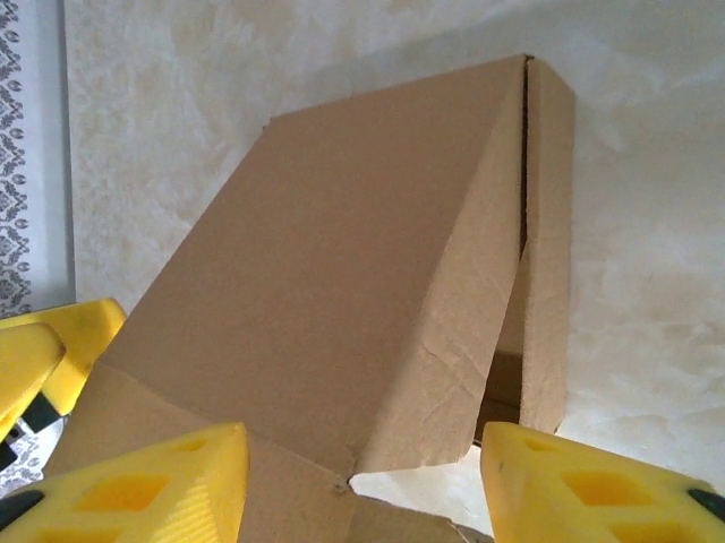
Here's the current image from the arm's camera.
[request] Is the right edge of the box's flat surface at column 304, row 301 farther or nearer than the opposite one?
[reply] Nearer
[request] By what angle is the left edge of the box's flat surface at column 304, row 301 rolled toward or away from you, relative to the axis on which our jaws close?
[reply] 29 deg away from me
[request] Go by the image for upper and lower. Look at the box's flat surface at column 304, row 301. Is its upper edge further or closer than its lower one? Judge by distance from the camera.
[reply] Further
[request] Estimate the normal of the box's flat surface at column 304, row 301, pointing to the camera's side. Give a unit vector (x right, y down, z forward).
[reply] (-0.48, -0.57, -0.66)
